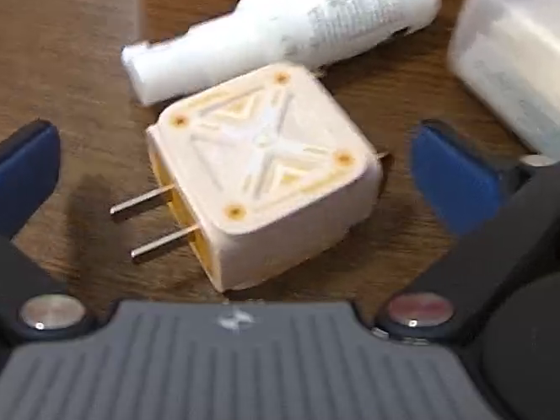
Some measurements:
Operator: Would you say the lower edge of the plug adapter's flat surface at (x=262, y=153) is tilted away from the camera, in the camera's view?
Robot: No
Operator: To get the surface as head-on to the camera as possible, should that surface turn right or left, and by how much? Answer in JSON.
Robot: {"turn": "none", "degrees": 0}
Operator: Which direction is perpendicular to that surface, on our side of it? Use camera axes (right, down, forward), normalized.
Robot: (0.03, -0.47, -0.88)
